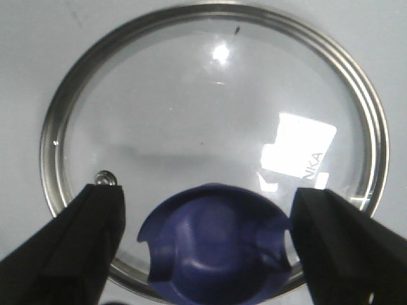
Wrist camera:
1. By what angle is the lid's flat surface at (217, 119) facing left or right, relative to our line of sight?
Right by 4 degrees.
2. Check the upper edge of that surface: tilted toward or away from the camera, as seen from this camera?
Toward the camera.
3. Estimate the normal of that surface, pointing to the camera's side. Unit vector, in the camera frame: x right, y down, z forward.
[0.02, 0.45, -0.89]
